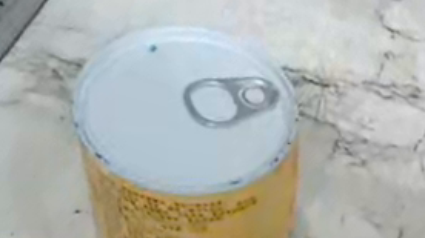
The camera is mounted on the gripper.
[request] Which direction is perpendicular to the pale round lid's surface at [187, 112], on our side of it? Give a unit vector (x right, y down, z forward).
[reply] (-0.01, -0.69, -0.73)
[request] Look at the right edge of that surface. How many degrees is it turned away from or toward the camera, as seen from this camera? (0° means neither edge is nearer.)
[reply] Toward by 2°.
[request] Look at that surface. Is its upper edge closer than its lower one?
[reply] No.
